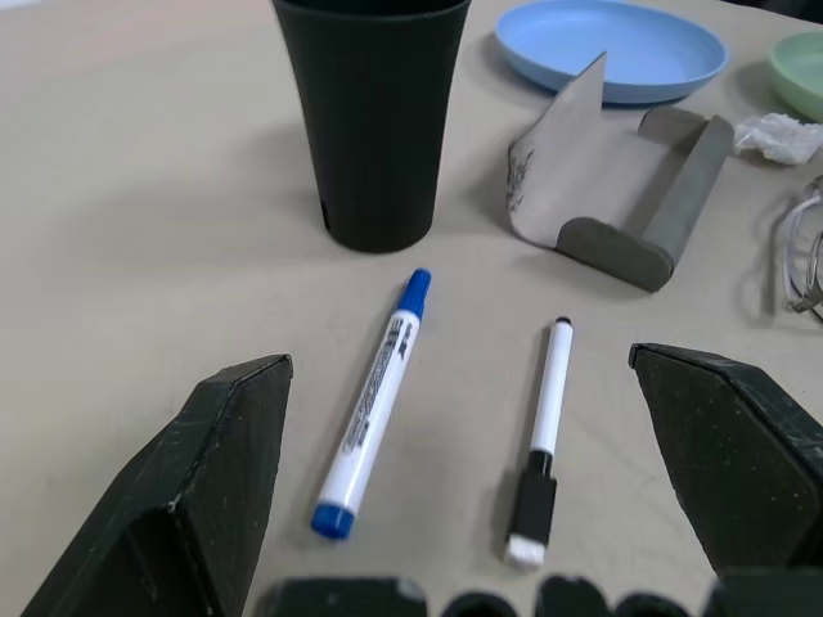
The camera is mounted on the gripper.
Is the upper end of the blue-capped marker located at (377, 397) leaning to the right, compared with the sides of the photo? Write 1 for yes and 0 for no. 1
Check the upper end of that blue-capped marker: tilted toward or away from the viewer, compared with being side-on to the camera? Away from the viewer
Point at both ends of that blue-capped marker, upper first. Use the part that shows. (424, 269) and (326, 537)
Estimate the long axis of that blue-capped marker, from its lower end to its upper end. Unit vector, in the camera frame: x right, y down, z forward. x=0.27, y=-0.73, z=0.63
